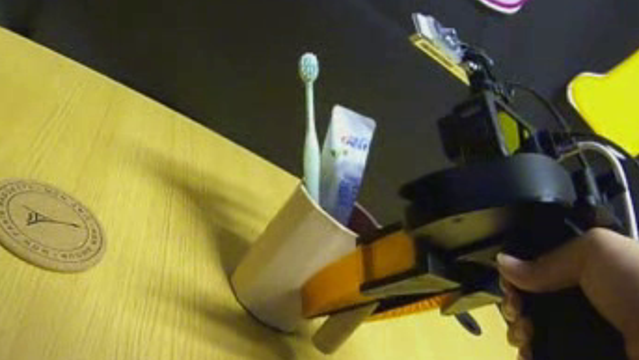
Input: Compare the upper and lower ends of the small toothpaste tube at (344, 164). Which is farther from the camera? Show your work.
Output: Ends: upper (354, 107); lower (331, 221)
Axis, lower to upper (right, down, forward): x=0.19, y=-0.92, z=0.34
Result: the upper end
